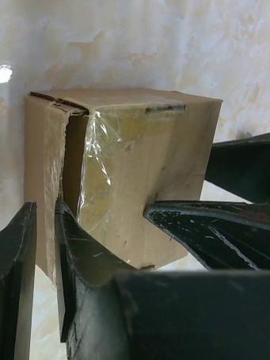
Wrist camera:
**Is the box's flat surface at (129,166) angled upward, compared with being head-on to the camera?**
No

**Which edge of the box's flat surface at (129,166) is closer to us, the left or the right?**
The left edge

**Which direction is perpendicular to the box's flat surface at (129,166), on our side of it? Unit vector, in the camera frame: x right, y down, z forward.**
(0.71, 0.35, -0.62)

